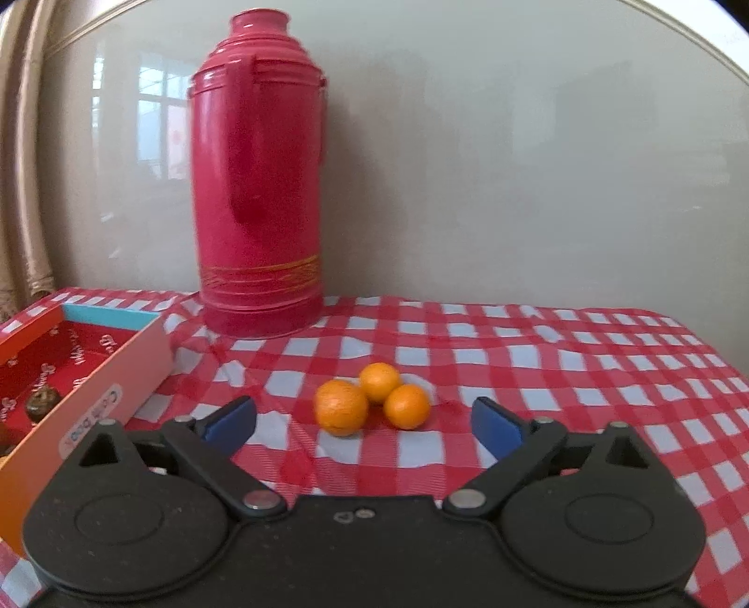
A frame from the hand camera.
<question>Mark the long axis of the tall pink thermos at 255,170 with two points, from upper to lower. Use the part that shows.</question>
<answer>257,8 and 270,337</answer>
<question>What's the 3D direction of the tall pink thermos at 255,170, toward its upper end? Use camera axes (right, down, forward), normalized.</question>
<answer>[0.03, -0.90, -0.43]</answer>
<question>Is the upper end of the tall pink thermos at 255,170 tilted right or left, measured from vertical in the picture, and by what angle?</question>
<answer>2 degrees left</answer>
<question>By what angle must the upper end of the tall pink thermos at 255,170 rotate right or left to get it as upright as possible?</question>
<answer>Turn it 1 degree right</answer>
